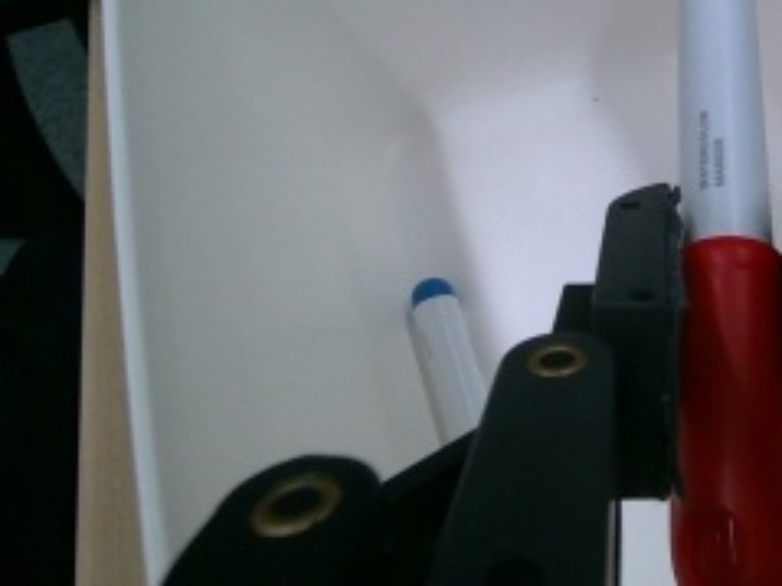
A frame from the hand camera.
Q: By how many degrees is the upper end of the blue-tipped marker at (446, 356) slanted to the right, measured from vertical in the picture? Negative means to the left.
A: -16
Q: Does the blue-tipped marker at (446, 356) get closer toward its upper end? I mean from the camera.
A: no
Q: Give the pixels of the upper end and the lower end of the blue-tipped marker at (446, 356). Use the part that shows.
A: (424, 279) and (469, 434)
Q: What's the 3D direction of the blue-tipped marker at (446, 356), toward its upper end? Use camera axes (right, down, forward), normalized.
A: x=-0.21, y=-0.82, z=0.53
